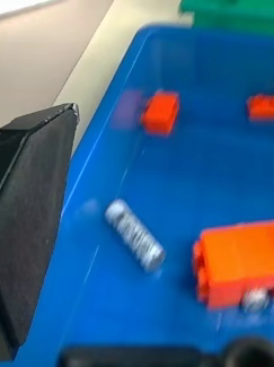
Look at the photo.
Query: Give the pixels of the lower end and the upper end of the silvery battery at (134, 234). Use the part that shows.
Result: (160, 265) and (109, 204)
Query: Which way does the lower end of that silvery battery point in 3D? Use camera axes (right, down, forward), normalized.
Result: x=0.58, y=0.63, z=-0.52
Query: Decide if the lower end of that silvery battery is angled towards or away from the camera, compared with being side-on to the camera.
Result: towards the camera
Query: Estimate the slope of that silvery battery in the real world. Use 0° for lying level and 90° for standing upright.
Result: 3°
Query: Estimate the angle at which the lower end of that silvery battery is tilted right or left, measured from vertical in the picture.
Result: 40° right
